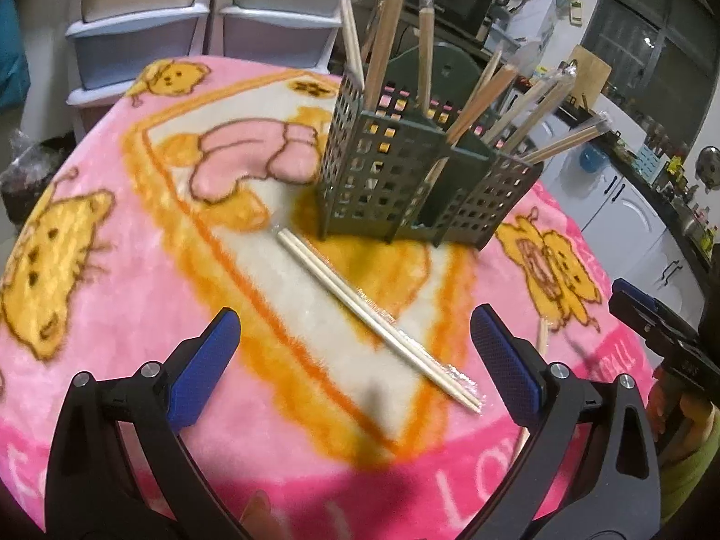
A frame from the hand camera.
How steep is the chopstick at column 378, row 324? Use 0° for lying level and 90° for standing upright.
1°.
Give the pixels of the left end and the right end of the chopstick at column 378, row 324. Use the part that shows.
column 279, row 230 and column 481, row 410
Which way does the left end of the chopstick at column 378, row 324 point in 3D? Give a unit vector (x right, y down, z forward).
x=-0.73, y=-0.65, z=0.21
